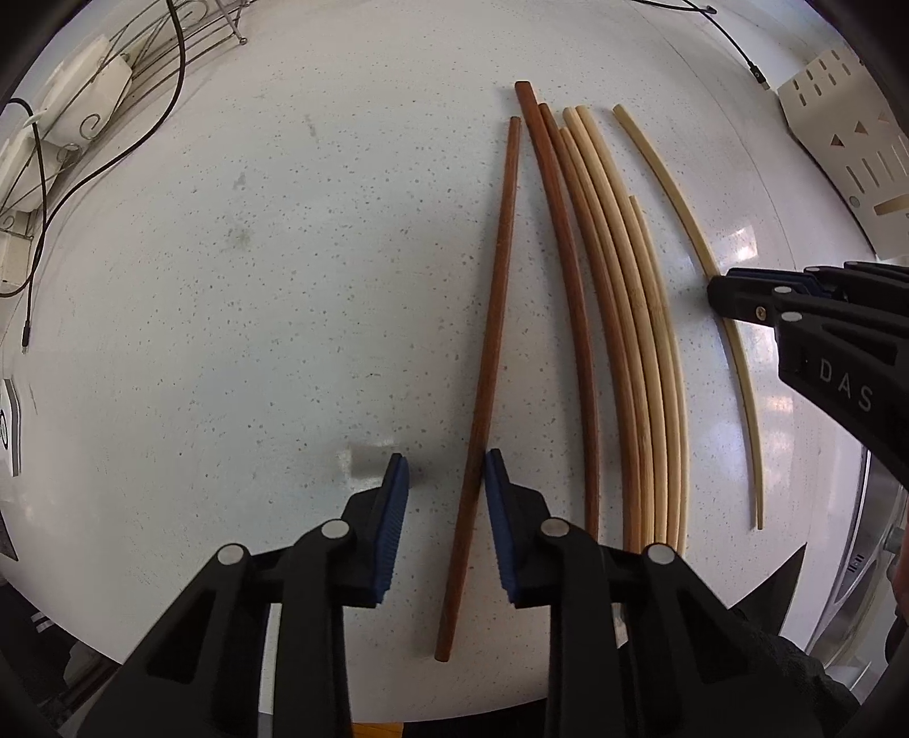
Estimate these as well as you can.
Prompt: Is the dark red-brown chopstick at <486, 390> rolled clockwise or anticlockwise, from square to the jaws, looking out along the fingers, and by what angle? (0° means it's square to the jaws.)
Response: 7° clockwise

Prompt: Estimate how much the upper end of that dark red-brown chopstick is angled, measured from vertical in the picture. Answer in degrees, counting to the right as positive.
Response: 8

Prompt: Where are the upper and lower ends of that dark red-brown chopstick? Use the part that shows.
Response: <515, 116> and <439, 661>

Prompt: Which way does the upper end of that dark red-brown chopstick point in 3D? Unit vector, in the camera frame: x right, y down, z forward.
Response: [0.13, -0.99, 0.00]

